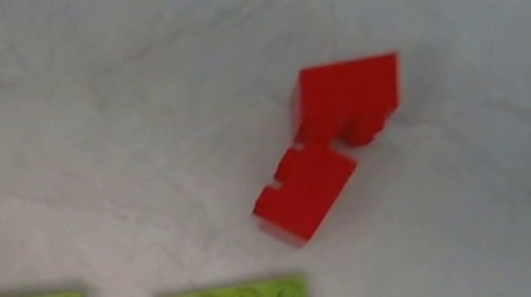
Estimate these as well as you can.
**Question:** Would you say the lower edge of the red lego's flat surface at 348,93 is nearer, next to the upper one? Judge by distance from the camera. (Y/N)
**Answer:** Y

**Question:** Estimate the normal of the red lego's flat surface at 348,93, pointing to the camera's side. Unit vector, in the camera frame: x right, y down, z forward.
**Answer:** [0.05, -0.20, -0.98]

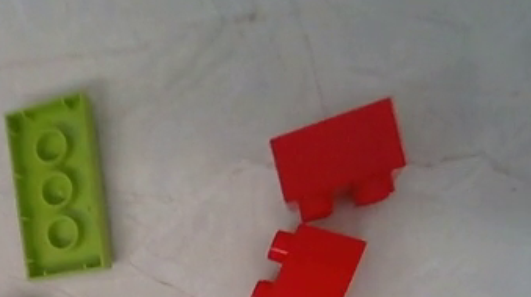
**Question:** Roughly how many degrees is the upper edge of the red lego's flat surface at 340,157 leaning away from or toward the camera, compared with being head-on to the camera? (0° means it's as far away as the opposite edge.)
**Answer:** away from the camera by 7°

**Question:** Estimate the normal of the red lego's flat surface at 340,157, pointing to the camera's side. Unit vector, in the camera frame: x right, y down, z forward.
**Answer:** [-0.09, -0.15, -0.99]

